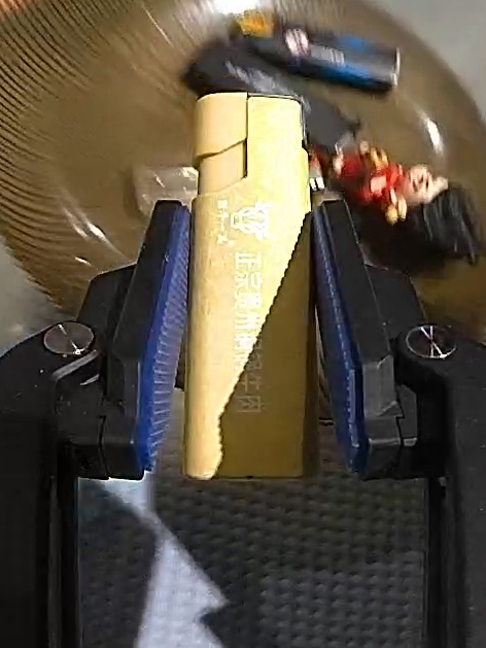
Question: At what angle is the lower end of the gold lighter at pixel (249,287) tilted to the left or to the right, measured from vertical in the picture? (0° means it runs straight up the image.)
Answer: 2° left

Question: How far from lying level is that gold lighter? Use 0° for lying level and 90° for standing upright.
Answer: 9°

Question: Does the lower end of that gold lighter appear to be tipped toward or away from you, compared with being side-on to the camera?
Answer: Toward

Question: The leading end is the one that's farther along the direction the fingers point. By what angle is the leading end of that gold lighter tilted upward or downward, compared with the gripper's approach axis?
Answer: 42° up

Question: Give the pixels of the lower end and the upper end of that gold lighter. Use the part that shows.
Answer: (244,479) and (254,93)

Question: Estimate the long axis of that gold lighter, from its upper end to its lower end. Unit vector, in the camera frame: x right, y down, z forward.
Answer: [-0.03, 0.99, -0.15]

